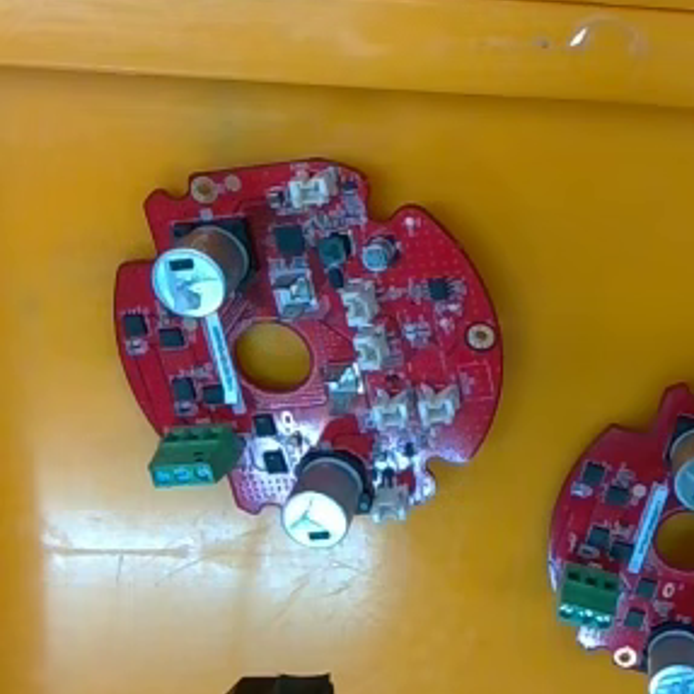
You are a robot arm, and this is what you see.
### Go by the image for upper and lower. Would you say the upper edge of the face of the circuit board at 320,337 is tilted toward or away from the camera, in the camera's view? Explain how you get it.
Normal (right, down, forward): [-0.25, 0.46, -0.85]
Result: toward

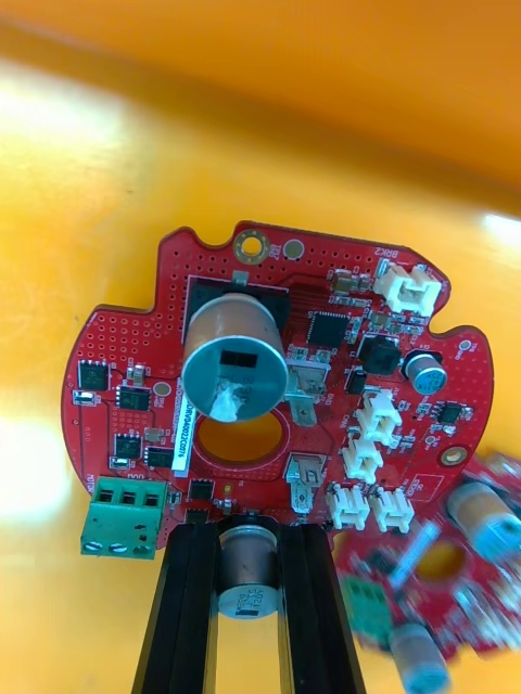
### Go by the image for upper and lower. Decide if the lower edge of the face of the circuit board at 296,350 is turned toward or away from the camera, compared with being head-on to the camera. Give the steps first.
Normal (right, down, forward): [0.13, 0.44, -0.89]
Result: away

